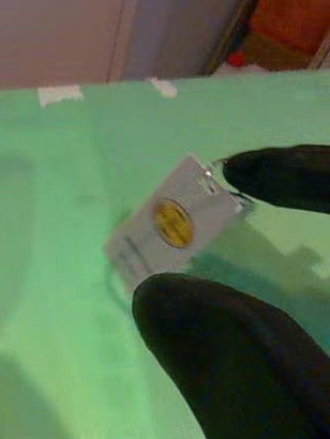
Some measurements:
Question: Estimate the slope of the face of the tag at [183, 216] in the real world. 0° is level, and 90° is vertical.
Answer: 71°

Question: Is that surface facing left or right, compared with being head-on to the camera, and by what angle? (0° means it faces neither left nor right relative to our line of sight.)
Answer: 39° left

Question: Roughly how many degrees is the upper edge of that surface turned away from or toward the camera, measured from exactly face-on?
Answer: 2° toward

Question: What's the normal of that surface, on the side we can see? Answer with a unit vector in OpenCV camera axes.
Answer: x=-0.65, y=0.03, z=-0.76

